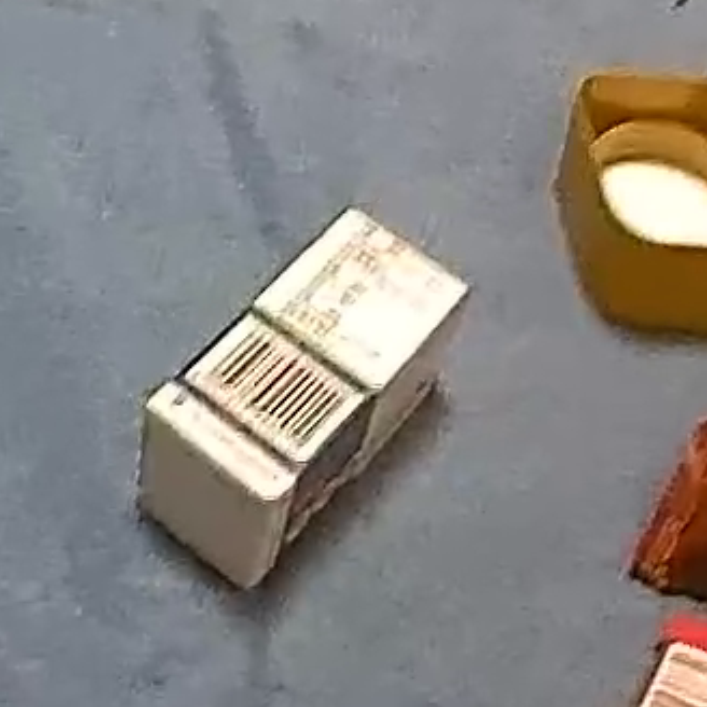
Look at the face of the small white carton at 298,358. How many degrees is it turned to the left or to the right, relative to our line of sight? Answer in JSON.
{"direction": "right", "degrees": 8}
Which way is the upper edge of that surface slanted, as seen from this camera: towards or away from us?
Away.
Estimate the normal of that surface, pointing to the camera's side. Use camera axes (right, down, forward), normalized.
x=0.13, y=-0.63, z=-0.76
